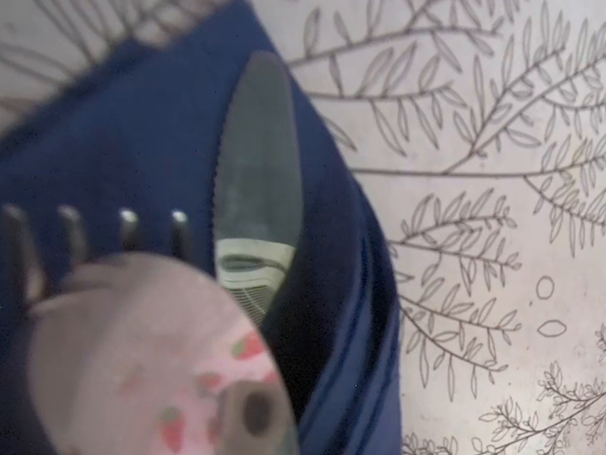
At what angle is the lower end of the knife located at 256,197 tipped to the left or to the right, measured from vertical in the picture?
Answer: 5° to the left
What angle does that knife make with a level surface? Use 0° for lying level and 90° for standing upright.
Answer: 0°
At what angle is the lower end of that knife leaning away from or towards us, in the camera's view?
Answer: 4° towards us
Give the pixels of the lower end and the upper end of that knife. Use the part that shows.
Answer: 245,321 and 269,52
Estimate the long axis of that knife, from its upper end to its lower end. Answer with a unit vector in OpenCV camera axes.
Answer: x=-0.20, y=0.98, z=-0.04
